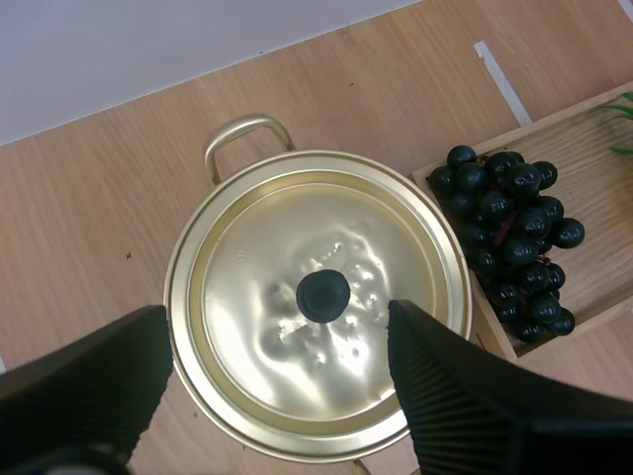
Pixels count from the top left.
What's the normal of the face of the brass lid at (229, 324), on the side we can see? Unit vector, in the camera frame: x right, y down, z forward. [0.06, -0.20, -0.98]
